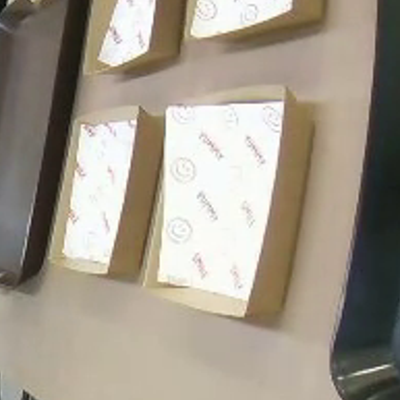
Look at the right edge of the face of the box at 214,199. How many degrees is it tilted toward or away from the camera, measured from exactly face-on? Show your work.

Normal (right, down, forward): [-0.78, -0.15, -0.61]
Result: 51° toward the camera

